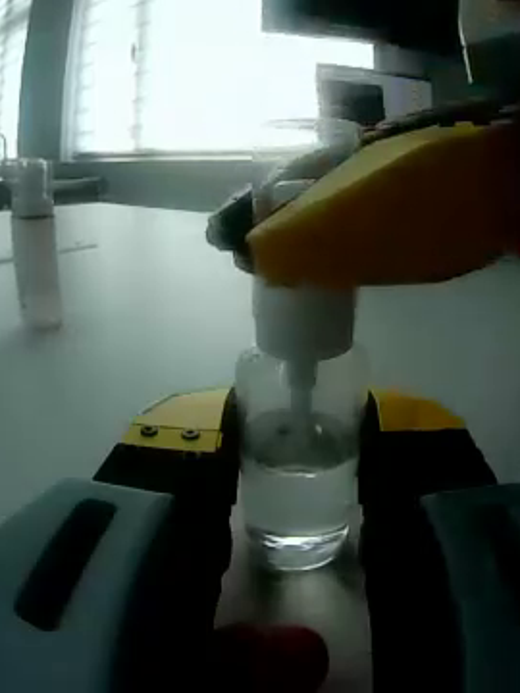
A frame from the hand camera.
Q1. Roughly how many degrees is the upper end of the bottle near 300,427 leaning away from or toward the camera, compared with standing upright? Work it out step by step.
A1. Ends: upper 303,280; lower 294,569
Axis, lower to upper (right, down, forward): [0.00, -0.95, -0.31]
Up: [-0.01, -0.91, -0.42]
Result: 7 deg away from the camera

